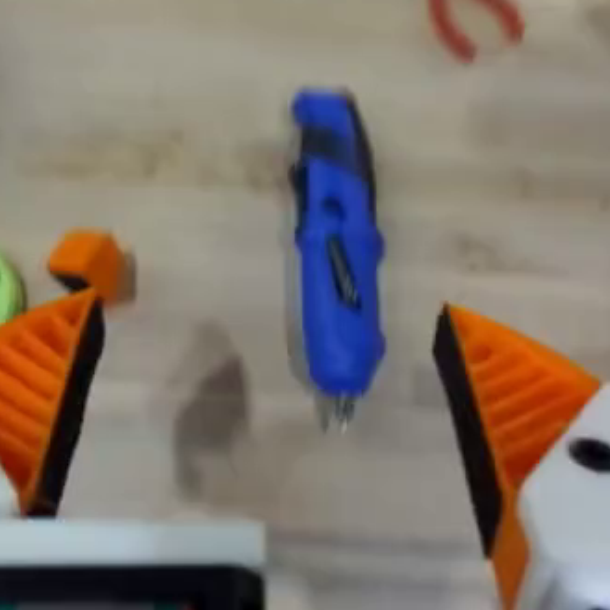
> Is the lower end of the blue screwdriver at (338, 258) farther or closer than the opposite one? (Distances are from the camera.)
Closer.
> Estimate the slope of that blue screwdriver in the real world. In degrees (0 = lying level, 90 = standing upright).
3 degrees.
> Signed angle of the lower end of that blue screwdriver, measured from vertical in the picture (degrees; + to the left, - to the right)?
-3
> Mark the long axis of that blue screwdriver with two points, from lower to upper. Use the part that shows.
(347, 429) and (330, 87)
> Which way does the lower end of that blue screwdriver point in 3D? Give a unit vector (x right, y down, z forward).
(0.03, 0.96, -0.28)
